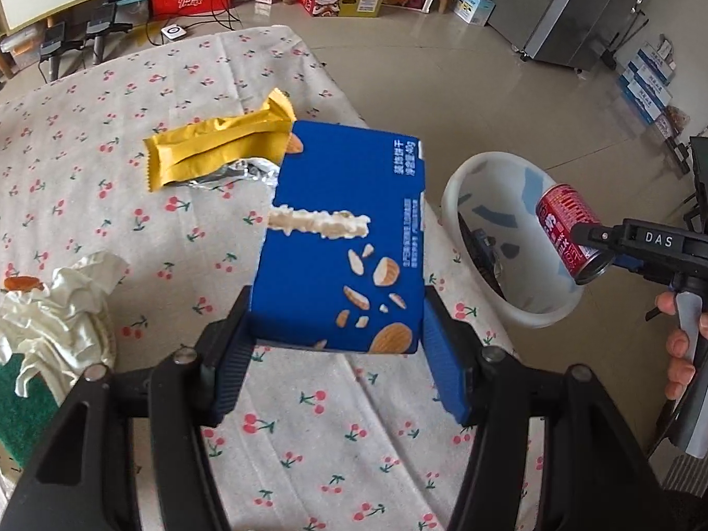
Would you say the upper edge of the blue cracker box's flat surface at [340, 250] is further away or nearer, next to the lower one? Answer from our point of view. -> Further away
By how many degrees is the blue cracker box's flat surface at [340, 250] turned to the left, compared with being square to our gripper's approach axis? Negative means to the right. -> -5
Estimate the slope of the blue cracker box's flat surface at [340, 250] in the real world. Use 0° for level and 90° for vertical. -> 8°
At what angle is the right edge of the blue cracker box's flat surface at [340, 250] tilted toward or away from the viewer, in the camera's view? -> 6° away
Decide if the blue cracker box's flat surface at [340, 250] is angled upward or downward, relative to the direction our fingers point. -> Up
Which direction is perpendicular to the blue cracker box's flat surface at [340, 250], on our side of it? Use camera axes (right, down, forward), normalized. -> x=0.13, y=-0.25, z=-0.96
